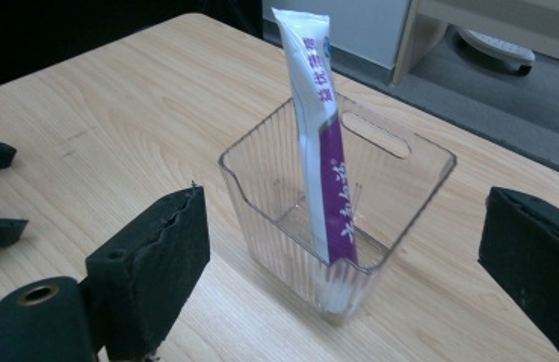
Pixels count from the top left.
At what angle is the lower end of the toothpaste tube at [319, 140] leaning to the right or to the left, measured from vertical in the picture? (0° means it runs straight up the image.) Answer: 8 degrees right
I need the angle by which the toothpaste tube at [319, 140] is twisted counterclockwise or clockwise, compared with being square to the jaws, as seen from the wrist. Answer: 8 degrees CCW
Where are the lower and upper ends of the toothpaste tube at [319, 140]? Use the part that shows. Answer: [336, 264] and [300, 5]
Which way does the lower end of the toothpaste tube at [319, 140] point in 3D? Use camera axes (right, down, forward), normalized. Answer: (0.16, 0.97, 0.17)
